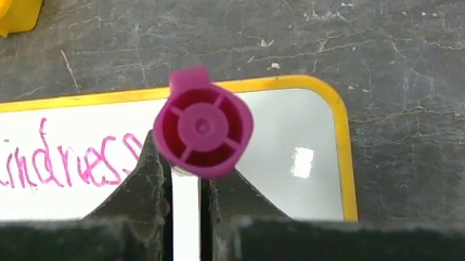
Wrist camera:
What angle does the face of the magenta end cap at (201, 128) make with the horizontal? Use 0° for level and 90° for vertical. 35°
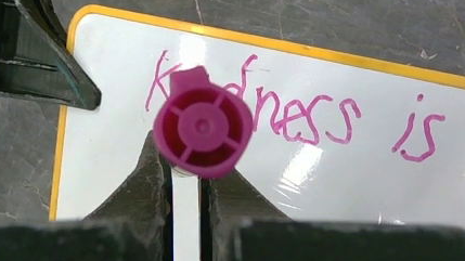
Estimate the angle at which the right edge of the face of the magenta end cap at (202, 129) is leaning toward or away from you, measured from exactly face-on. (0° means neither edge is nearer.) 0°
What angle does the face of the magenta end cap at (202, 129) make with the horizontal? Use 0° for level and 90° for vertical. 40°
